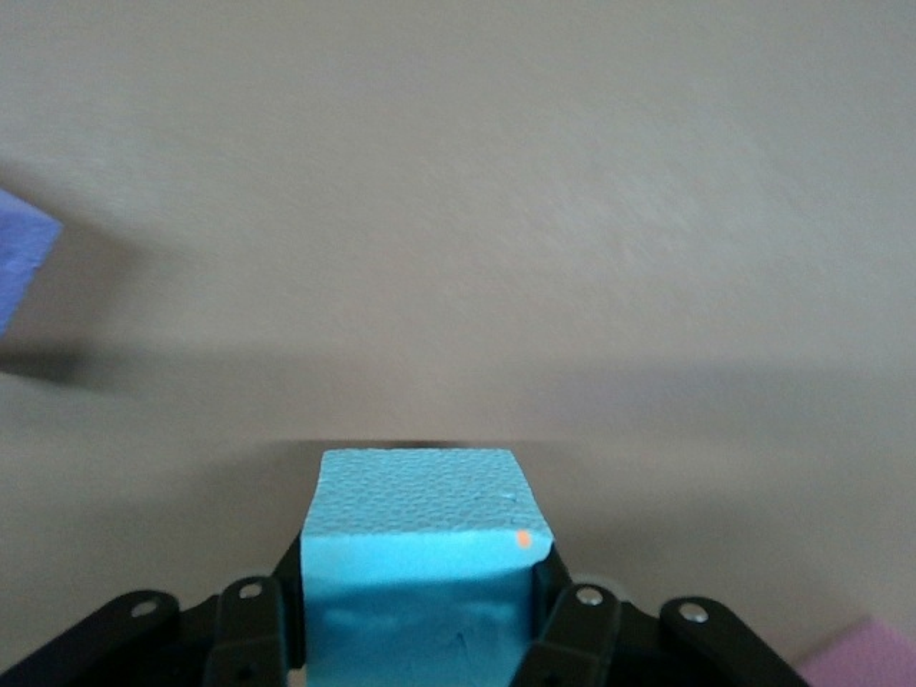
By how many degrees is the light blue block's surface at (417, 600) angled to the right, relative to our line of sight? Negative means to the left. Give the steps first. Normal (right, down, forward): x=0.13, y=0.08, z=-0.99
Result: 4
